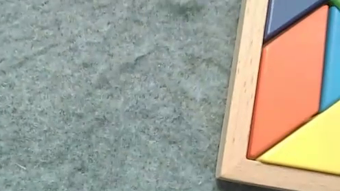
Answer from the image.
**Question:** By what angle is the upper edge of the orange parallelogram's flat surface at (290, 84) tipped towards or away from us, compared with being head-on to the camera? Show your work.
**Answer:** Normal (right, down, forward): (0.10, -0.33, -0.94)
Result: away by 21 degrees

